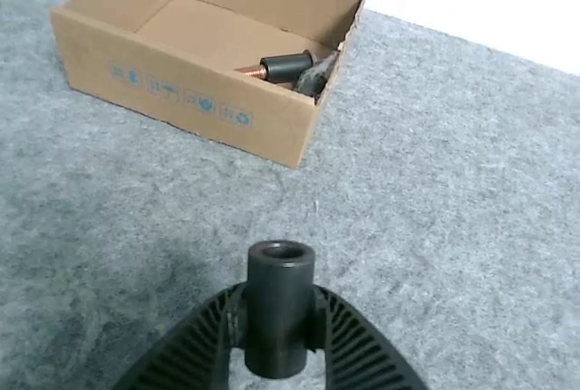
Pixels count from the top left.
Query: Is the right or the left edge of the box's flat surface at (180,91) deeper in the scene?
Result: the left edge
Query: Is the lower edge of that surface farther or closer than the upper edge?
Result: farther
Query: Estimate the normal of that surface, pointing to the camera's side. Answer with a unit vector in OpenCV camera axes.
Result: [-0.30, 0.71, -0.64]
